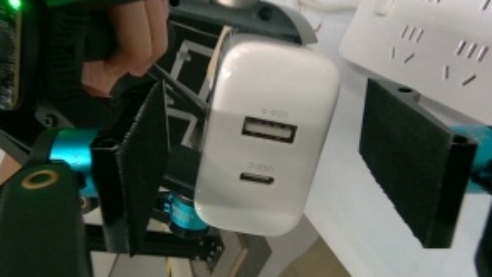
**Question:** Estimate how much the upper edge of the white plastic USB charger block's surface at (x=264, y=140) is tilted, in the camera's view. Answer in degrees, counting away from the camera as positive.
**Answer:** -22

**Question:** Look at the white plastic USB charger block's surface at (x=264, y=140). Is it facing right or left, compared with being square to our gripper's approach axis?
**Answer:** left

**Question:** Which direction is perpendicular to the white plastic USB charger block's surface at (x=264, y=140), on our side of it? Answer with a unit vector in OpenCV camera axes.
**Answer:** (-0.10, 0.37, -0.92)

